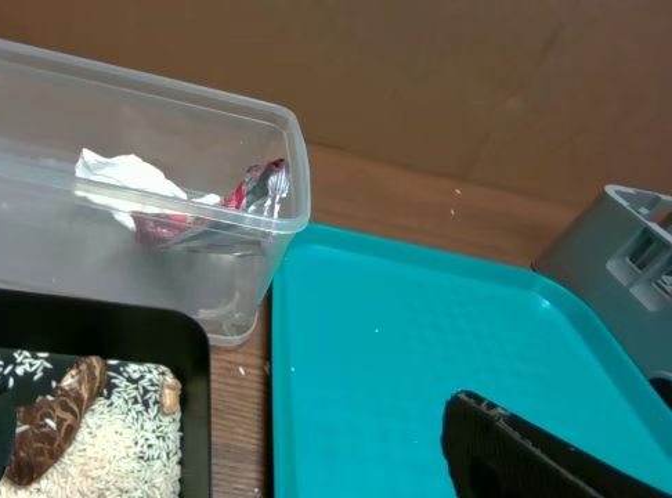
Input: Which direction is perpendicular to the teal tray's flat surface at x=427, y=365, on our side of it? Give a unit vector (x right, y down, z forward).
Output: (0.34, -0.77, -0.55)
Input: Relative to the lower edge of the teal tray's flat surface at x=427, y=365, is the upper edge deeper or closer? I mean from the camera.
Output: deeper
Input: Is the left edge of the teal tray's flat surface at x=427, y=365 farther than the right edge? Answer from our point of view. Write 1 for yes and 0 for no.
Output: 0
